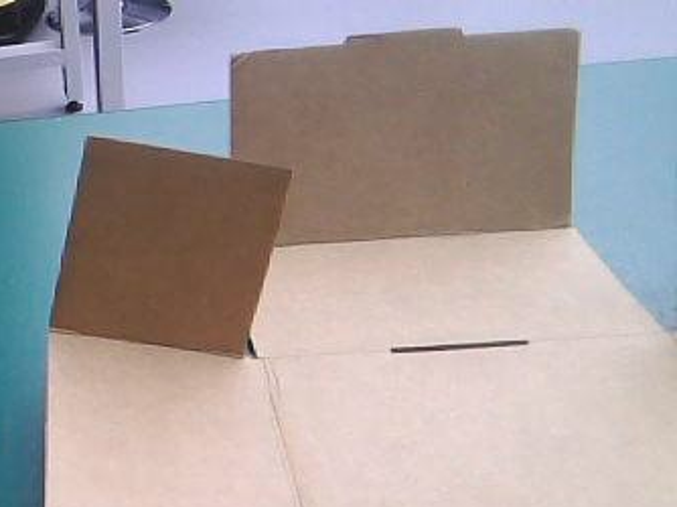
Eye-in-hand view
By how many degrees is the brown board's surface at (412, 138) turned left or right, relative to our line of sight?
21 degrees right
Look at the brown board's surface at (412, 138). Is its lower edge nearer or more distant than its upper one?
more distant
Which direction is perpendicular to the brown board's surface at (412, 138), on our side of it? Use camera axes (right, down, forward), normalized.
[0.29, 0.31, -0.91]
